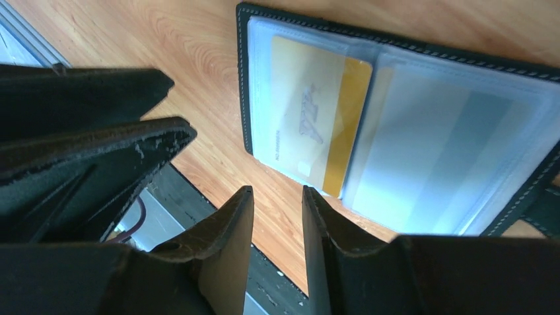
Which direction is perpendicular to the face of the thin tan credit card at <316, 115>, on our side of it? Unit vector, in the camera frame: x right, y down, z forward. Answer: x=-0.61, y=0.50, z=-0.62
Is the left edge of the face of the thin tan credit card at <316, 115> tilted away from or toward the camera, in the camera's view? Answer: away
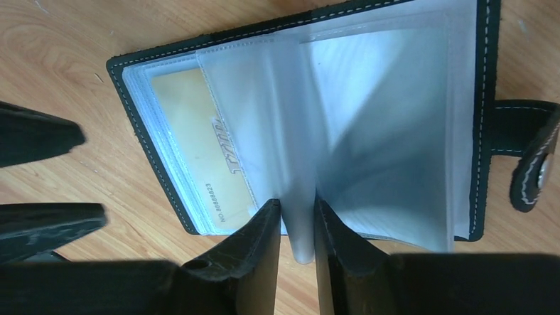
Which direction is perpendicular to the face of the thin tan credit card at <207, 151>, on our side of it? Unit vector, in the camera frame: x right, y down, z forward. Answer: x=-0.30, y=0.48, z=-0.83
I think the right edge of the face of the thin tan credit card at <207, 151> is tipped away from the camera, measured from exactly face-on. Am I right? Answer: no
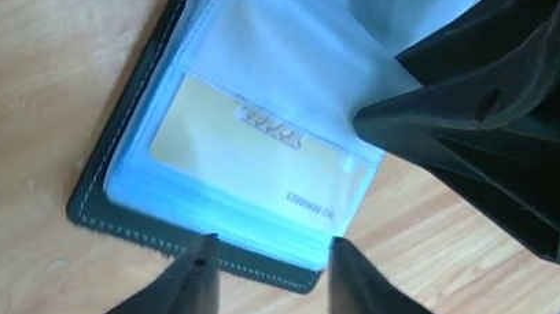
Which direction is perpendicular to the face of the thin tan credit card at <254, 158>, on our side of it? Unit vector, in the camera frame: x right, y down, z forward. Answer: x=0.52, y=0.30, z=-0.80
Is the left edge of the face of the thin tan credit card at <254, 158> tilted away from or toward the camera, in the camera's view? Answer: toward
